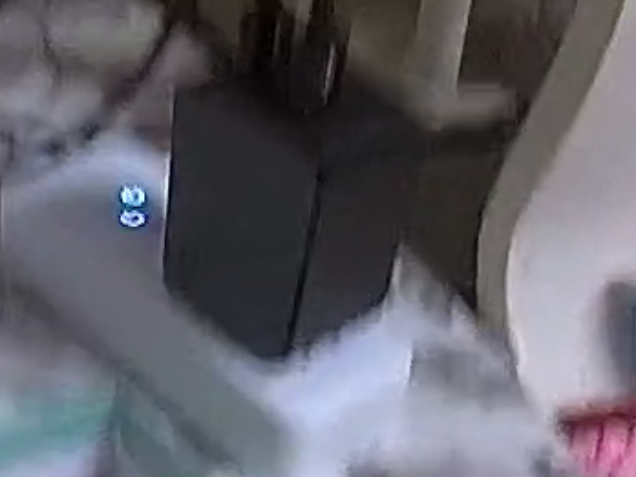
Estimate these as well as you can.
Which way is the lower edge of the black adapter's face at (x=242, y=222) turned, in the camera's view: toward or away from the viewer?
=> away from the viewer
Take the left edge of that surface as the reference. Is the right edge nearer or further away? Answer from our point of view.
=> nearer
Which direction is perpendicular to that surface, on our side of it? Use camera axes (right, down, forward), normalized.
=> [-0.64, 0.36, -0.68]
